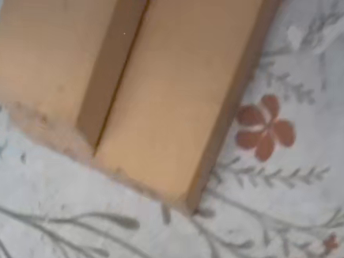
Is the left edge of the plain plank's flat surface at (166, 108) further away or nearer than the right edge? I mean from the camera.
Further away
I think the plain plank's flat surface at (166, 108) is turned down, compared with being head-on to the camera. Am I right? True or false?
False
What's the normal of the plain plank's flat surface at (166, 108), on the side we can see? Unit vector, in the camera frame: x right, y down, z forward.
x=-0.17, y=-0.34, z=-0.92
